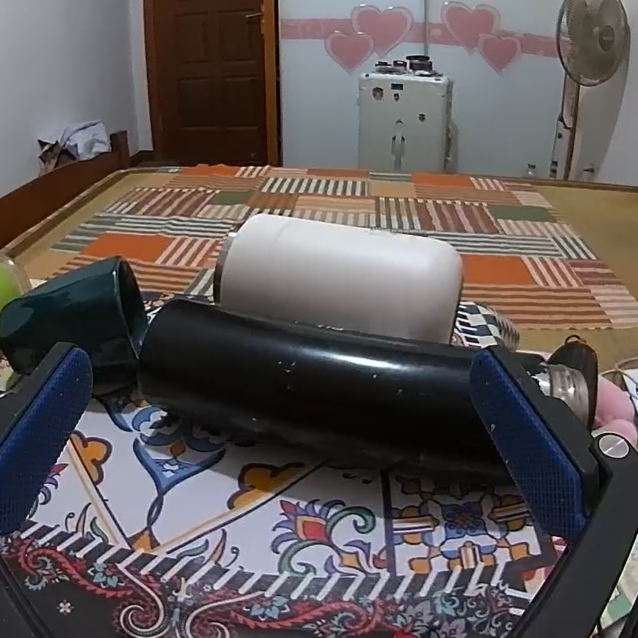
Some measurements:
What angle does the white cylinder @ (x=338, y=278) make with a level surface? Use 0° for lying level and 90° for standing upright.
2 deg.
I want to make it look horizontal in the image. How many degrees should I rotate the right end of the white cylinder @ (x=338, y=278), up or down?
Turn it up by 9 deg.
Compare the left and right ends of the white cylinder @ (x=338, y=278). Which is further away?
The left end.
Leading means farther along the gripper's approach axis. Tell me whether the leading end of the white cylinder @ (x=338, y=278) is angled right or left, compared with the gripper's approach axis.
Left.
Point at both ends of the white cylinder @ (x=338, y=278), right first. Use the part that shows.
(x=459, y=296) and (x=218, y=258)
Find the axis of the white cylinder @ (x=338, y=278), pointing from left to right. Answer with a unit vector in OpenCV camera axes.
[0.94, 0.18, -0.30]
